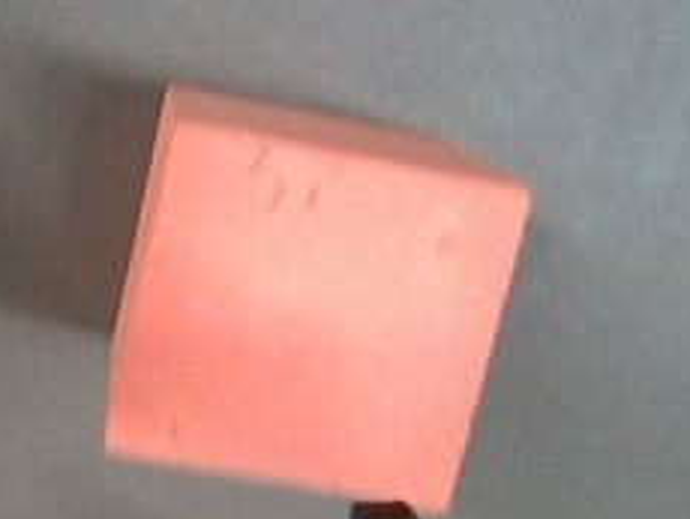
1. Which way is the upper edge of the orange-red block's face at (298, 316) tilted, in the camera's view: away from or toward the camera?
toward
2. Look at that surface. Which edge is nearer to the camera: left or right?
left
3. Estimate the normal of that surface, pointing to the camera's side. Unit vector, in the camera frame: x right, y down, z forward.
x=0.18, y=0.24, z=-0.96
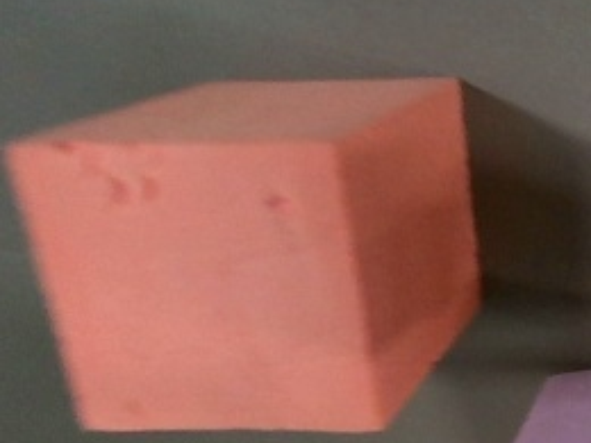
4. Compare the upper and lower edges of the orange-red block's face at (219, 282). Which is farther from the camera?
lower
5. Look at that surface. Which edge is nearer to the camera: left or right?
right
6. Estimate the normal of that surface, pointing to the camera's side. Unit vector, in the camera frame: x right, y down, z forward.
x=-0.47, y=0.32, z=-0.82
